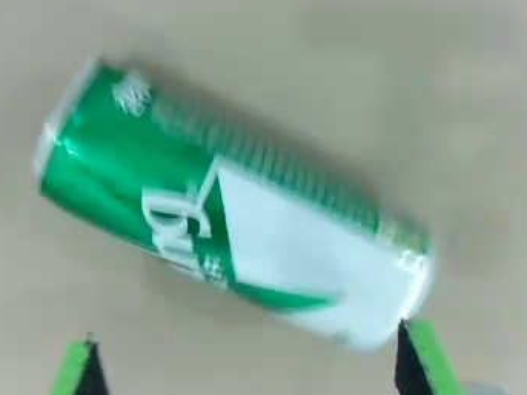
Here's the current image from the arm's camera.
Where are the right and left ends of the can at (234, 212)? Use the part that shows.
(418, 309) and (53, 111)

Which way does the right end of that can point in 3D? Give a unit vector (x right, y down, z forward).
(0.86, 0.47, 0.17)

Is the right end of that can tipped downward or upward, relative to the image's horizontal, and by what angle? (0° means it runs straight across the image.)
28 degrees down

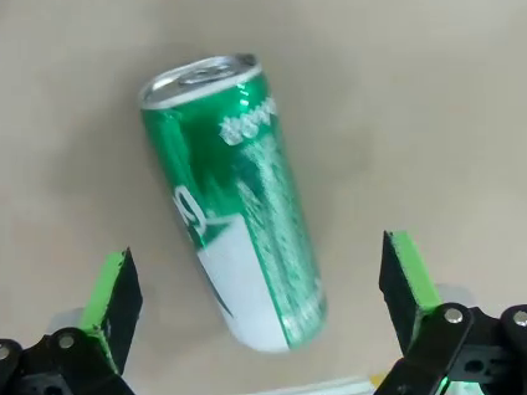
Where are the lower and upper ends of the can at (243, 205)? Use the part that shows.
(288, 350) and (198, 60)

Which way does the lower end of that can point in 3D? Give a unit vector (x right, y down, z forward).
(0.24, 0.84, 0.48)

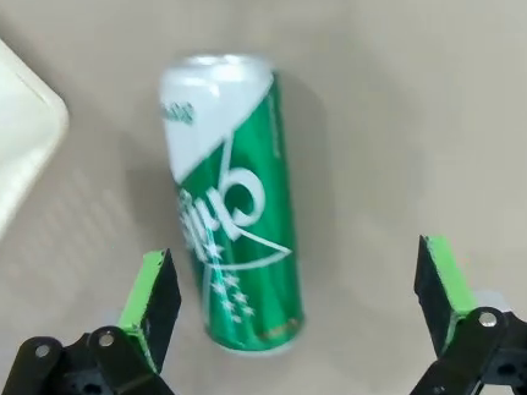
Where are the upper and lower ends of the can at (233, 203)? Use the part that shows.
(214, 53) and (257, 353)

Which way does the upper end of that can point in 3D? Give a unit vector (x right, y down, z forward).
(-0.11, -0.93, -0.34)

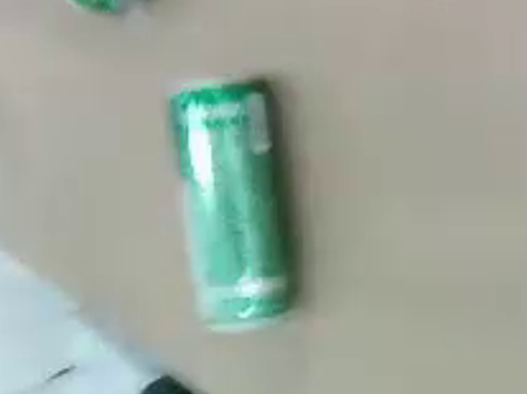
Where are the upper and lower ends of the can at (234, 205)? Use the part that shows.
(217, 82) and (250, 327)

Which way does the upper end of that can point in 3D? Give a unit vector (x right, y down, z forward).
(-0.13, -0.99, -0.03)

